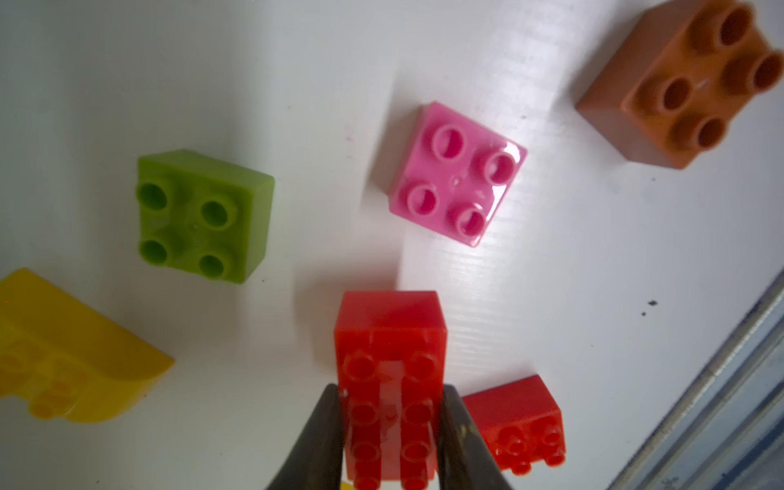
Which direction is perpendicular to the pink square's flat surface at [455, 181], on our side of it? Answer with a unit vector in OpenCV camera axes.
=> [-0.02, 0.36, -0.93]
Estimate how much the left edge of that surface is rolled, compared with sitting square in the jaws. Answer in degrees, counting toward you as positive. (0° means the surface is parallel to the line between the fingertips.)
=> -1
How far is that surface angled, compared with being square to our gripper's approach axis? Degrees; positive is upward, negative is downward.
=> 6
